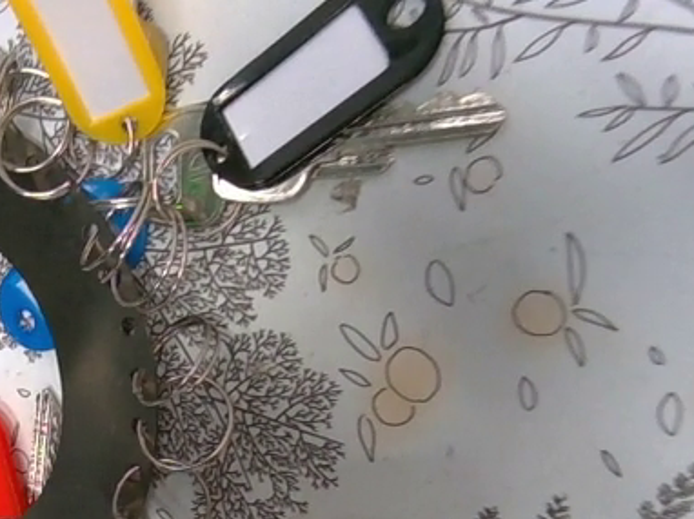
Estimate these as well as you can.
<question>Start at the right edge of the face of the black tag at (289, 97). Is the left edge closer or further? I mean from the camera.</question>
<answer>further</answer>
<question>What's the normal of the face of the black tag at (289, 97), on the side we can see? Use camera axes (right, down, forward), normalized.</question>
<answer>[-0.19, -0.04, -0.98]</answer>
